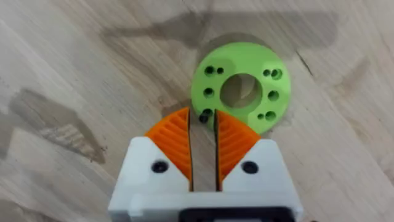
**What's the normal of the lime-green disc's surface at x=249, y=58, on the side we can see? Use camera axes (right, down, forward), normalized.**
(-0.02, 0.34, -0.94)

